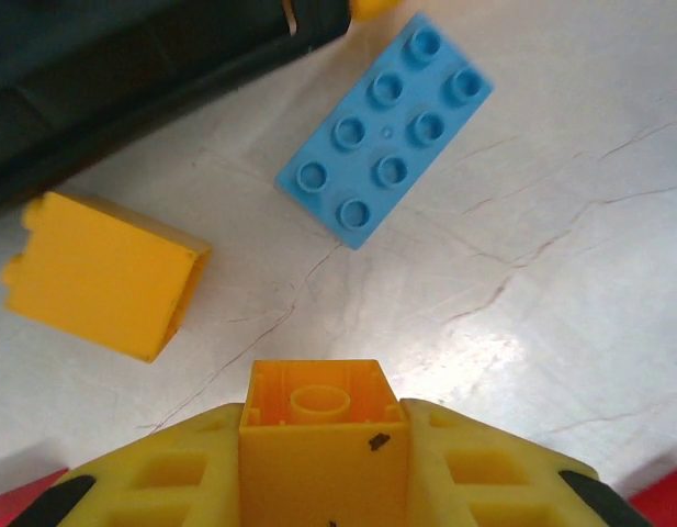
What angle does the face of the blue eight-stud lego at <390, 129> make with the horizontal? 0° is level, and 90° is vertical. 1°.
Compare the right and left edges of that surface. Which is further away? The right edge.
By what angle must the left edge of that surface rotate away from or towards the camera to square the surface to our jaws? Turn it 7° away from the camera.
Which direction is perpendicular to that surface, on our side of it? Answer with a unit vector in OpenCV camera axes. [0.16, 0.11, -0.98]
